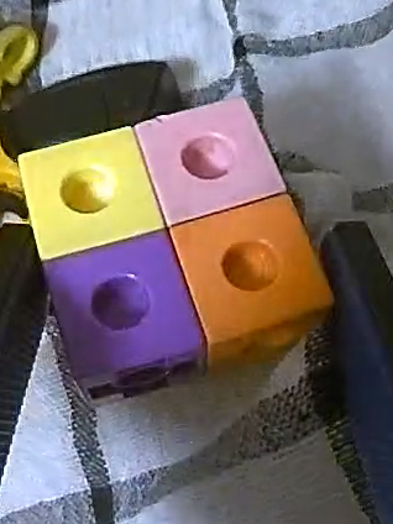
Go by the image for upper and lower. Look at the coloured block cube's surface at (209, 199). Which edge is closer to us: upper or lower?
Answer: lower
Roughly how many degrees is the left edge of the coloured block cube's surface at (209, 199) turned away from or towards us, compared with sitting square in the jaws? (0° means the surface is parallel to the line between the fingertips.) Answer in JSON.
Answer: {"direction": "away", "degrees": 3}
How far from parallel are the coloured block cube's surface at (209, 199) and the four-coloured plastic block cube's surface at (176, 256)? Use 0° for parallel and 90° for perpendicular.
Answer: 7°
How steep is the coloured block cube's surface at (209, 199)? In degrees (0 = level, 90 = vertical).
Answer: 2°
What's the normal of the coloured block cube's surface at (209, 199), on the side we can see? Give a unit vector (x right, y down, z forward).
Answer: [-0.02, -0.37, -0.93]
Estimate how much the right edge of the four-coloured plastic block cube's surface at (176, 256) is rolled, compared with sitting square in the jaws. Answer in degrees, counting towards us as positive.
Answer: 3
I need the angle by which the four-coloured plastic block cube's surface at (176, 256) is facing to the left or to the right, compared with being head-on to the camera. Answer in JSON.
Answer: {"direction": "left", "degrees": 4}
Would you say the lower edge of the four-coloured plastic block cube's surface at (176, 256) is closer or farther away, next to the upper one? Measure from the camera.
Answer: closer
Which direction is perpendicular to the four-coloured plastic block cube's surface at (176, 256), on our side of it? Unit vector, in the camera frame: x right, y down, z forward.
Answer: [-0.04, -0.48, -0.88]
